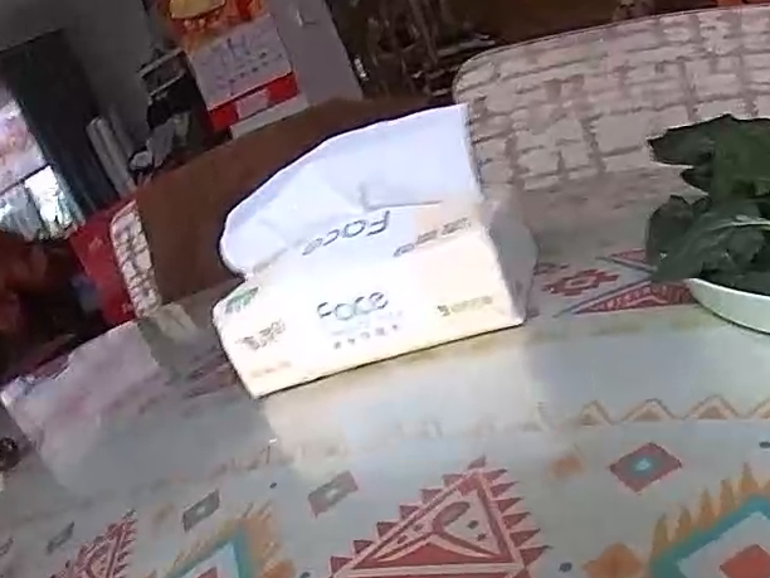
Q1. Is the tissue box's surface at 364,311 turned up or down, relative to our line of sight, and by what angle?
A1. 23 degrees down.

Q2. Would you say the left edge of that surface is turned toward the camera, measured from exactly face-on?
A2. No.

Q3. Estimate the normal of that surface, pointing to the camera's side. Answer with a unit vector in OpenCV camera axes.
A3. (-0.25, 0.34, -0.90)

